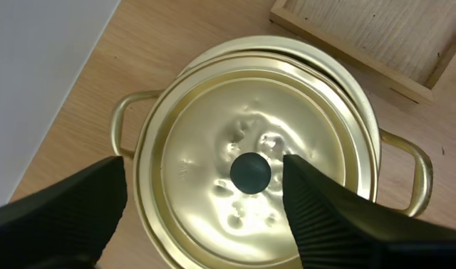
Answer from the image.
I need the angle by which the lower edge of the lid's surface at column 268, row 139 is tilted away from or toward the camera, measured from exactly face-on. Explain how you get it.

Normal (right, down, forward): (-0.11, 0.11, -0.99)
Result: away from the camera by 7 degrees

